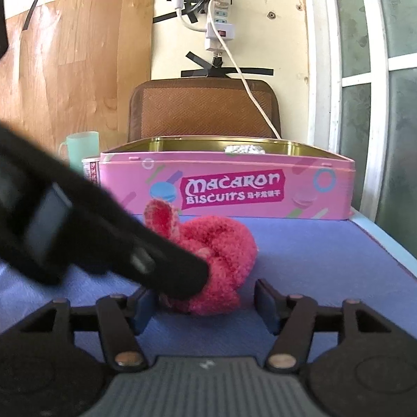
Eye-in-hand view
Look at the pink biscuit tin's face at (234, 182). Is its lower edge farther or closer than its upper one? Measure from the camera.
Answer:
Farther.
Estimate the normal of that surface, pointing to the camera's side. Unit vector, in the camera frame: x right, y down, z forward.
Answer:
(-0.03, 0.36, -0.93)
